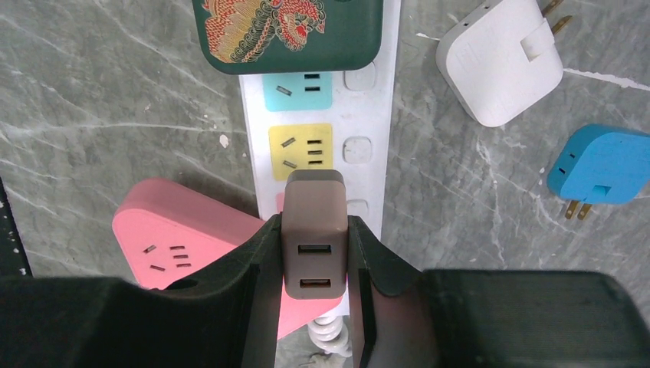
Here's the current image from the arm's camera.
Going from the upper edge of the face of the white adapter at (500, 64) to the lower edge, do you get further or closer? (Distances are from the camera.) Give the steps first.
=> Normal (right, down, forward): (0.09, 0.50, -0.86)
Result: further
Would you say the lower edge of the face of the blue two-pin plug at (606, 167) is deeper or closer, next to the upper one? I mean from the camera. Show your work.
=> Normal (right, down, forward): (0.06, 0.53, -0.85)
Result: deeper
